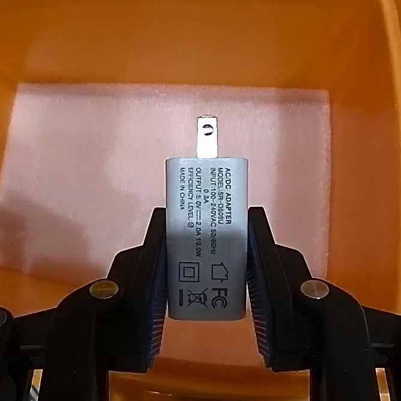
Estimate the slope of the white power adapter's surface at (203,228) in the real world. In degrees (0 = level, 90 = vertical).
0°
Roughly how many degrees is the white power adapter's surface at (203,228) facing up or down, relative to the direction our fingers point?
32° up
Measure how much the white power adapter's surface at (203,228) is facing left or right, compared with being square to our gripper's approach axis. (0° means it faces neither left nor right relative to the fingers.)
4° left
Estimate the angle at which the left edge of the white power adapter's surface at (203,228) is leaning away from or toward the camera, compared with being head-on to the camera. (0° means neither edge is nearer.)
4° away
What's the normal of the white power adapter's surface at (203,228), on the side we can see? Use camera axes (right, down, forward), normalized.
[-0.07, -0.10, -0.99]
